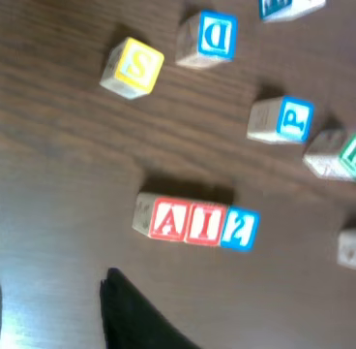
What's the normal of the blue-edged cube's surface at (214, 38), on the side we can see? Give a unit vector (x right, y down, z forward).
(0.53, 0.09, -0.84)
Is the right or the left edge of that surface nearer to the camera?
The left edge
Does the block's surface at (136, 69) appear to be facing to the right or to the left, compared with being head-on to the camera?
To the right
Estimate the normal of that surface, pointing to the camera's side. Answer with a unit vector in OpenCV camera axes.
(0.53, 0.08, -0.84)
